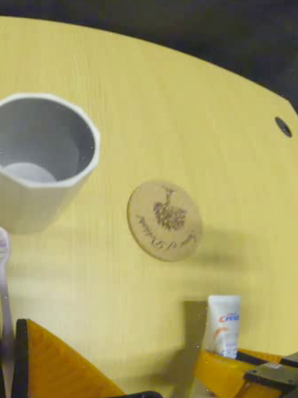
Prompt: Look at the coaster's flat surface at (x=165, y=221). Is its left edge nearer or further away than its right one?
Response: Nearer.

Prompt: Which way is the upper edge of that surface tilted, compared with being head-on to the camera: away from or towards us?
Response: Away.

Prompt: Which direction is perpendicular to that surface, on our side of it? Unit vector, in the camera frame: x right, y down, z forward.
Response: [0.49, -0.41, -0.77]

